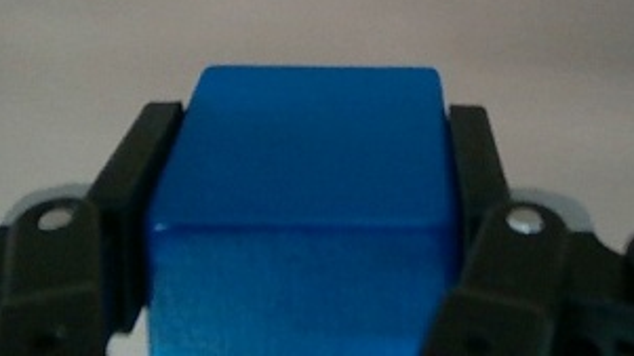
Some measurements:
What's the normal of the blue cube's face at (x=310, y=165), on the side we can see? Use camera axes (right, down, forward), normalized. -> [-0.04, -0.75, -0.66]
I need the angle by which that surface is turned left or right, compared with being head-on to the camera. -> left by 4 degrees
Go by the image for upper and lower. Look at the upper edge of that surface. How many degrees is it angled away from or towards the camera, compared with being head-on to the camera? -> away by 49 degrees
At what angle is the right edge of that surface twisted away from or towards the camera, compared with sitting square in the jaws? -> 0 degrees
